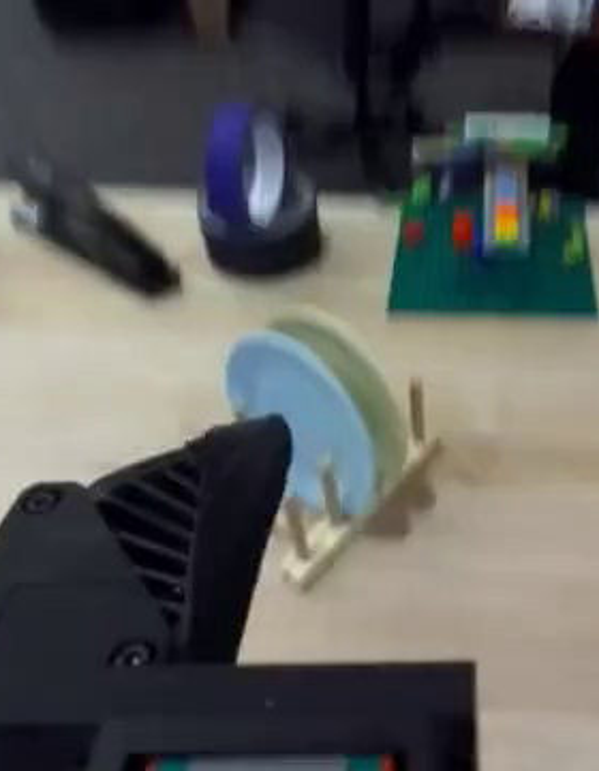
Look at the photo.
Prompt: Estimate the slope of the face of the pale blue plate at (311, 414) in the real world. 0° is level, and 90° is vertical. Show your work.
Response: Normal (right, down, forward): x=-0.71, y=0.46, z=-0.53
Up: x=-0.14, y=-0.69, z=-0.71
Result: 81°

